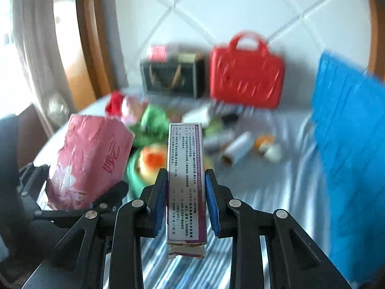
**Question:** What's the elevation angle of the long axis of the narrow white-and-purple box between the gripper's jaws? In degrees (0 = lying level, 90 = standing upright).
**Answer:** 21°

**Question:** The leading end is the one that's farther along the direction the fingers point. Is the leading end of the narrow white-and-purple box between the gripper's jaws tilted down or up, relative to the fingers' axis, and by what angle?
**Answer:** up by 45°

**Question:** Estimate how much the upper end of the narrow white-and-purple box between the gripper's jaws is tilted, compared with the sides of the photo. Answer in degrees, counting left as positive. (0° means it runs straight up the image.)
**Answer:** -1

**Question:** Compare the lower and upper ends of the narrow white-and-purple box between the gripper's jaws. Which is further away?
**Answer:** upper

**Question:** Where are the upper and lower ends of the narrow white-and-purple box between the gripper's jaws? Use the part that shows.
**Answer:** (187,122) and (186,258)

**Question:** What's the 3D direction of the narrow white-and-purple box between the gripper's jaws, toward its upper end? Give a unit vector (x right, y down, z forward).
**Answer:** (-0.01, -0.90, 0.43)

